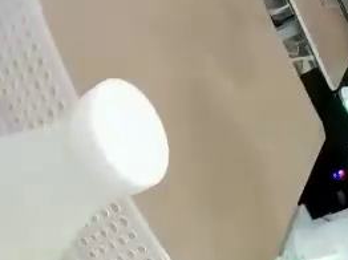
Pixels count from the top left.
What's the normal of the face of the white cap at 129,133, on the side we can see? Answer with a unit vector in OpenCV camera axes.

x=0.75, y=-0.40, z=-0.53

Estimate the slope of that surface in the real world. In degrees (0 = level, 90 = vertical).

1 deg

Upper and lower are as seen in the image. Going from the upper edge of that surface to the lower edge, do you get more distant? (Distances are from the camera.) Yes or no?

No

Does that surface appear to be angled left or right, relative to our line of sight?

Right

